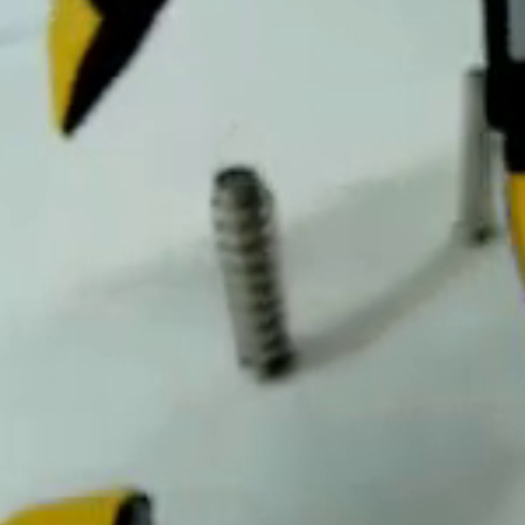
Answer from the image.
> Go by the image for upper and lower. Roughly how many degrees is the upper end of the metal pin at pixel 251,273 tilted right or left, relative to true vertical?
right by 1°
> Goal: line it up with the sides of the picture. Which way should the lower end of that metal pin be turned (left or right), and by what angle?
turn it left by 9°
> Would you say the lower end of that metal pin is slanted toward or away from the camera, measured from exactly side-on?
away
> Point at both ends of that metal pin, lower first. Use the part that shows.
269,377 and 237,168
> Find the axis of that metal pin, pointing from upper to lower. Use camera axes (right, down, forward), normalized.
x=0.10, y=0.79, z=0.60
